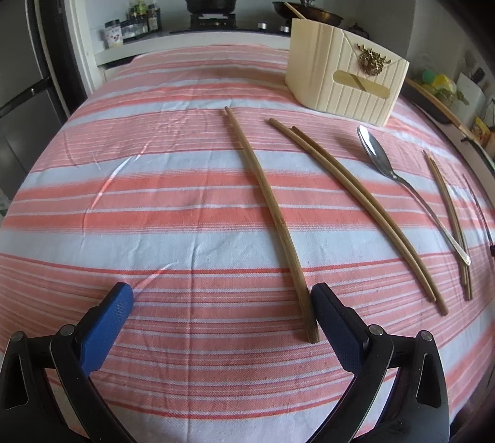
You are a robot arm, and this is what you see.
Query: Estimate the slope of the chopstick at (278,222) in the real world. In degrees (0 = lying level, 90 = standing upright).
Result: 0 deg
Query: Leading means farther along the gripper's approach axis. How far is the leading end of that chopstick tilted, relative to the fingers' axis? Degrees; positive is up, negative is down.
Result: 42
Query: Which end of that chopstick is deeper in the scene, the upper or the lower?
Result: the upper end
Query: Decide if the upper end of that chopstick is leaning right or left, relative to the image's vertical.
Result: left
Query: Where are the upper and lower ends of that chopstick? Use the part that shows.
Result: (226,106) and (317,342)
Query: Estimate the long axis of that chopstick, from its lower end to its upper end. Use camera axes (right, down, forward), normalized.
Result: x=-0.25, y=-0.82, z=0.51
